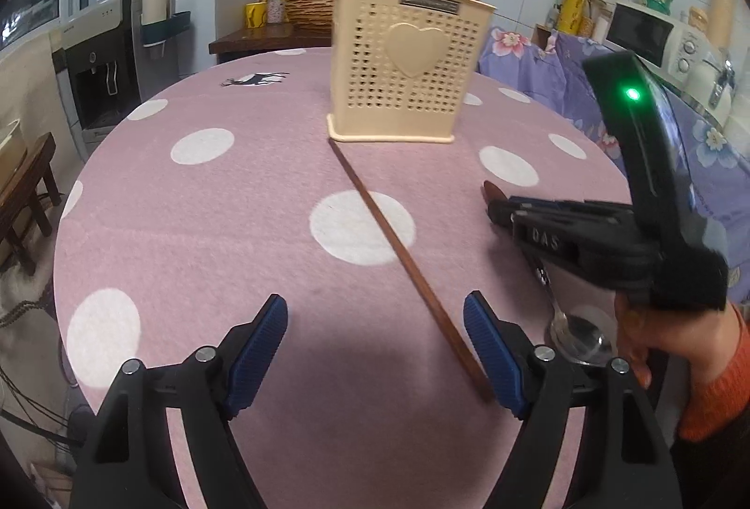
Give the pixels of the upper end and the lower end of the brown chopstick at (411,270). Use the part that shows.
(329,138) and (492,400)

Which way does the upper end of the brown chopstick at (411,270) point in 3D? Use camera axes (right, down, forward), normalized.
(-0.42, -0.75, 0.51)

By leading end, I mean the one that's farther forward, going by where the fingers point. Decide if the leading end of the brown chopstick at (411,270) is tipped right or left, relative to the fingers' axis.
Left.

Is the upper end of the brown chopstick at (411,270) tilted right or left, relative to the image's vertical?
Left.

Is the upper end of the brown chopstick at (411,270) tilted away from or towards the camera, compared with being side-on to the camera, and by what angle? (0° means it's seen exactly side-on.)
Away by 33°.

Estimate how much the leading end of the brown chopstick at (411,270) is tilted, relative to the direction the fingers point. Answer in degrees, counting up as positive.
33

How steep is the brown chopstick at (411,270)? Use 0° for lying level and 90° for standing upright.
0°.

